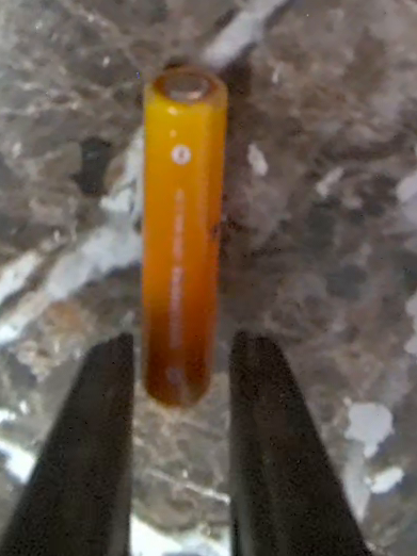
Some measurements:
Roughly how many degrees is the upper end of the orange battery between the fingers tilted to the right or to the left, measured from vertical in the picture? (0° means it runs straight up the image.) right by 3 deg
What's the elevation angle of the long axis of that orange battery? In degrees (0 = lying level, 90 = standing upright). 2 deg
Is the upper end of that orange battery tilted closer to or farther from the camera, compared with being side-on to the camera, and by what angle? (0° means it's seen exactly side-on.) closer by 36 deg
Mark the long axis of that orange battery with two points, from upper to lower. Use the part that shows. (188, 66) and (172, 406)
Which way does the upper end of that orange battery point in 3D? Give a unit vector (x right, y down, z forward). [0.06, -0.79, -0.61]
